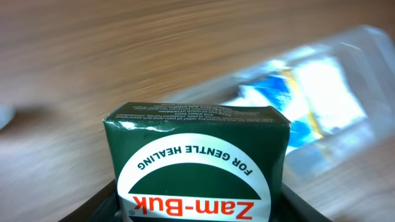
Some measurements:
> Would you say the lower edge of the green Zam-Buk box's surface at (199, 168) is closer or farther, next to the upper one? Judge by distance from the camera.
Farther.
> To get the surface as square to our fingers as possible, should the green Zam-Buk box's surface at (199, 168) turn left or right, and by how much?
Turn it right by 3 degrees.
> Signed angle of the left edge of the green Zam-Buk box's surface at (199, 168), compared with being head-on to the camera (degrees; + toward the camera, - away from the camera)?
-3
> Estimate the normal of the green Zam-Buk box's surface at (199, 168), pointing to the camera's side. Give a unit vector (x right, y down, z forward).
x=-0.06, y=0.24, z=-0.97
